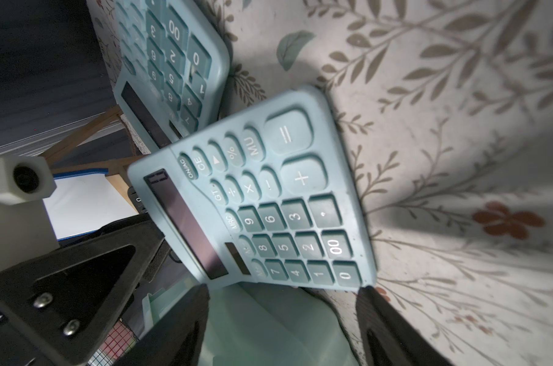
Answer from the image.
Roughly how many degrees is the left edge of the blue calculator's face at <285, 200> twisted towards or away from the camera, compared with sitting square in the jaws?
Away from the camera by 25 degrees

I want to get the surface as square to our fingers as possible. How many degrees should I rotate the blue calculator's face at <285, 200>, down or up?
Turn it up by 6 degrees

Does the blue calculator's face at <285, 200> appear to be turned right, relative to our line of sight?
No

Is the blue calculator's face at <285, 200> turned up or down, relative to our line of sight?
Down

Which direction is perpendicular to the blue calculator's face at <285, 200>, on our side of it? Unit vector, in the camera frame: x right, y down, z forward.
x=-0.45, y=0.50, z=-0.74

